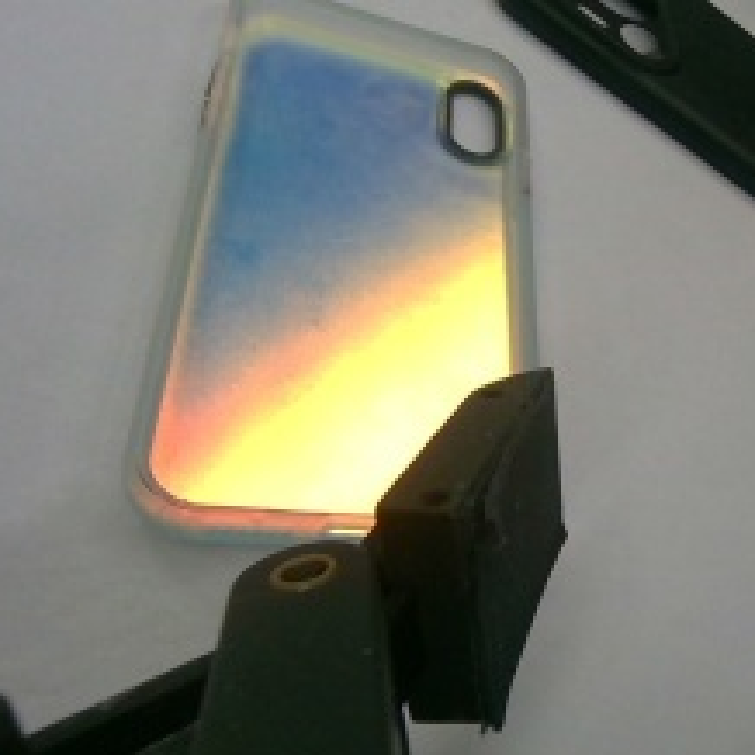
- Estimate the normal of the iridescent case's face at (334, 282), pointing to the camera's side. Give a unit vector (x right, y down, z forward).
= [0.13, -0.50, -0.86]
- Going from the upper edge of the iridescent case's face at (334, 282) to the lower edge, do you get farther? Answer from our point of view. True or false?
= False
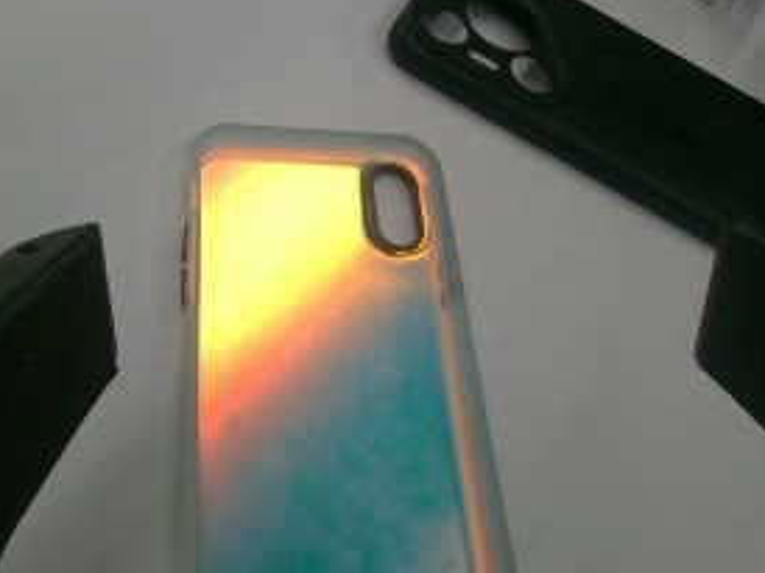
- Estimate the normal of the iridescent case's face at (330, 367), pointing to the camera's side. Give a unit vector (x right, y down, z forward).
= [0.30, -0.38, -0.88]
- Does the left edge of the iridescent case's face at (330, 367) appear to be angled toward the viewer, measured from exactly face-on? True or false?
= True
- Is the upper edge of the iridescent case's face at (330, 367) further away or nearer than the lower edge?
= Further away
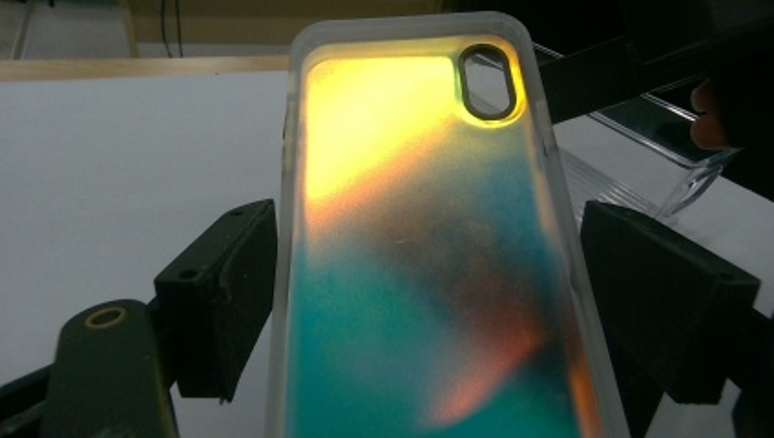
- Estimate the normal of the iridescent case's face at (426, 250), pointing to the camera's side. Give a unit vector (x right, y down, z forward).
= [-0.04, -0.37, -0.93]
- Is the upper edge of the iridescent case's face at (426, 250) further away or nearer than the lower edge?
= Further away
